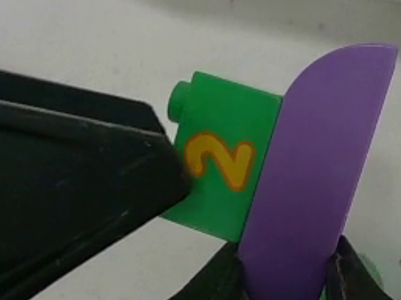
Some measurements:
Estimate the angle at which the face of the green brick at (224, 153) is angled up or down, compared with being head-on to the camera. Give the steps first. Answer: Normal (right, down, forward): [-0.28, 0.04, -0.96]
Result: Down by 3 degrees.
